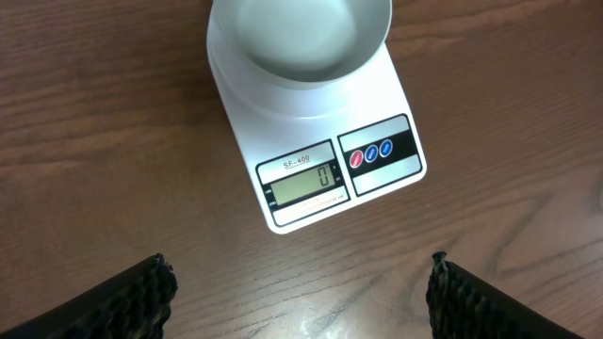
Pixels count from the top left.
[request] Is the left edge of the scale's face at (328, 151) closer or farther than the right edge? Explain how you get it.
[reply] Normal (right, down, forward): (0.19, 0.02, -0.98)
Result: Closer
